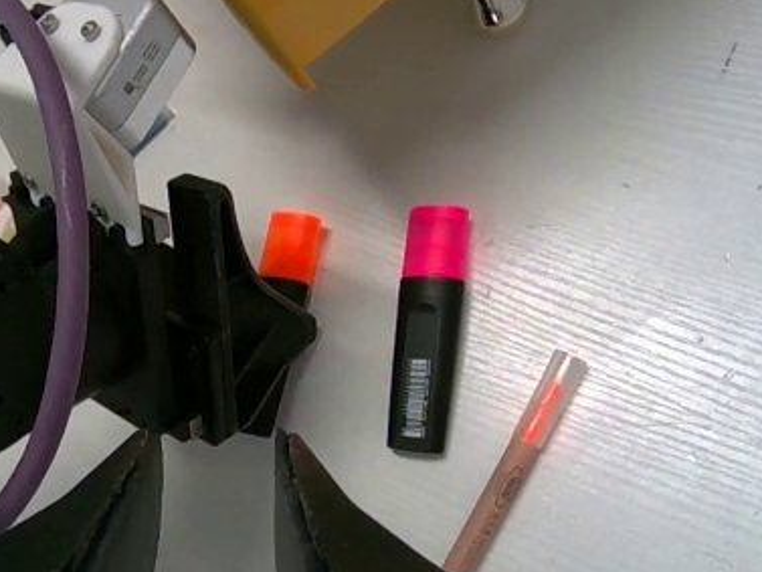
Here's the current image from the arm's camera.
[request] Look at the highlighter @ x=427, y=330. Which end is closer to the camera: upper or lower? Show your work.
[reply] Ends: upper x=439, y=205; lower x=416, y=453
Axis, lower to upper (right, down, forward): [0.09, -0.97, 0.22]
Result: lower
